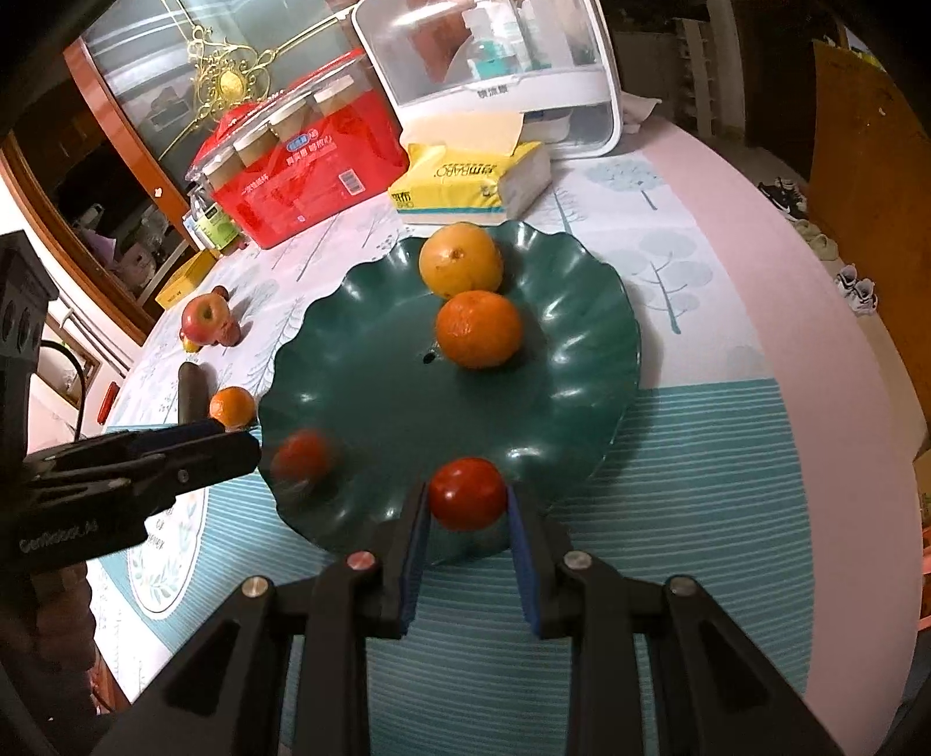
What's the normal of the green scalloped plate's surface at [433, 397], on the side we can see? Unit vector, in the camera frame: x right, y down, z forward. (-0.32, -0.57, -0.76)
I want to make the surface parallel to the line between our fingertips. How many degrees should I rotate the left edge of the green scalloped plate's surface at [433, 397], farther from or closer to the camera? turn it closer to the camera by 19°
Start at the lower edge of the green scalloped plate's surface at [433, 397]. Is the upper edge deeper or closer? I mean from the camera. deeper
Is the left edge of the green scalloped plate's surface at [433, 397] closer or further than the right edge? further
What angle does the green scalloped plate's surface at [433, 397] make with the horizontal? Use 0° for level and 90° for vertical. 1°
